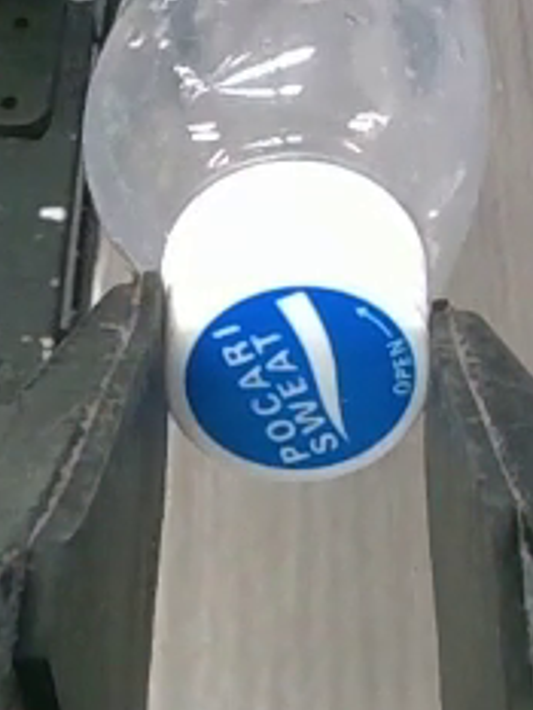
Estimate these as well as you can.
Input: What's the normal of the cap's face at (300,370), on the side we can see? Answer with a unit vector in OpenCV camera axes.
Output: [-0.01, 0.41, -0.91]
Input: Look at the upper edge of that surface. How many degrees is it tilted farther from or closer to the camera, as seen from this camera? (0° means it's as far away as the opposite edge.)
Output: Closer to the camera by 25°.
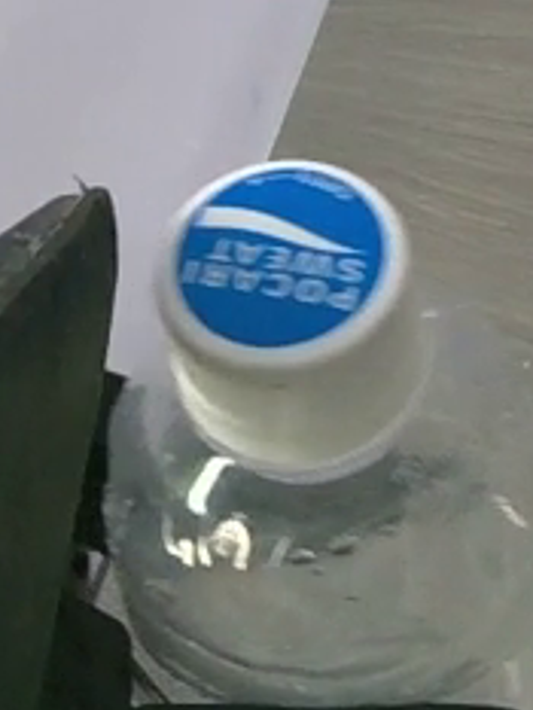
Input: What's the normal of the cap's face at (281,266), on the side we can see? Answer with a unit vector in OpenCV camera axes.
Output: [-0.11, -0.35, -0.93]
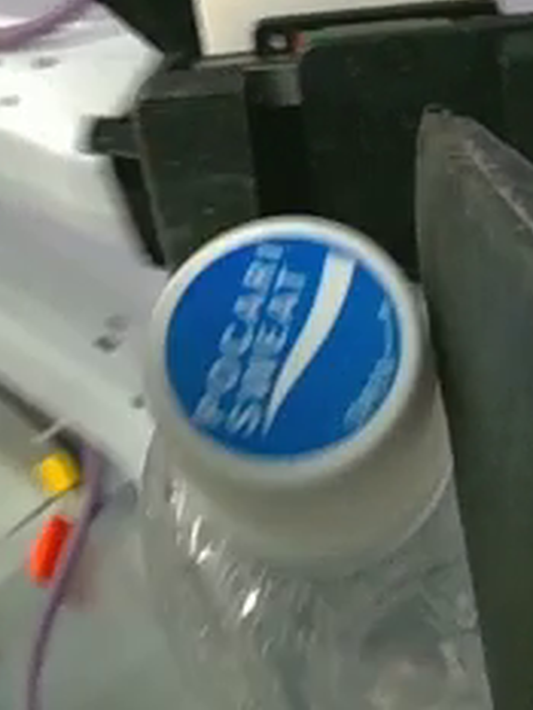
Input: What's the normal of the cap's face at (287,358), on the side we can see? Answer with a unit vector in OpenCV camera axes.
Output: [-0.20, -0.32, -0.93]
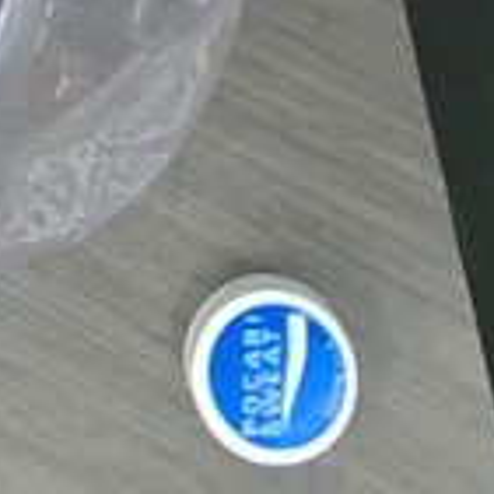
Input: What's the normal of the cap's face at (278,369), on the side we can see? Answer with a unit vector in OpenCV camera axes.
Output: [0.06, 0.08, -0.99]
